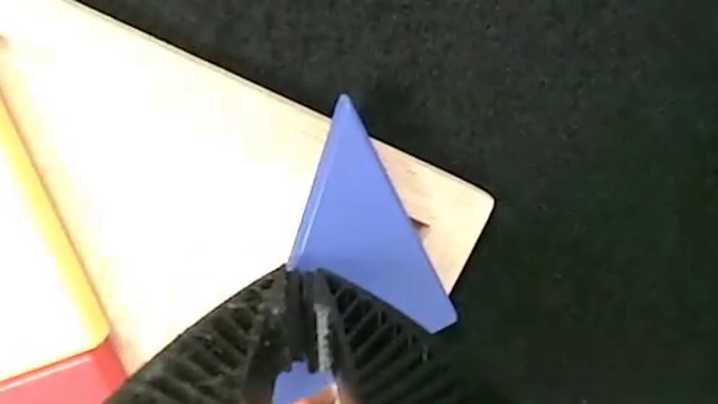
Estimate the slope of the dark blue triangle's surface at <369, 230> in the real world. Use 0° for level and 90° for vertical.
5 degrees
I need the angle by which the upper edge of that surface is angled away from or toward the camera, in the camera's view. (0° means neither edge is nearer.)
toward the camera by 20 degrees
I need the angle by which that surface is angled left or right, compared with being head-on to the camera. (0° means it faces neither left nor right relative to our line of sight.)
right by 2 degrees
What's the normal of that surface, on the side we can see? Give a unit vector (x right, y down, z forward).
[0.01, 0.29, -0.96]
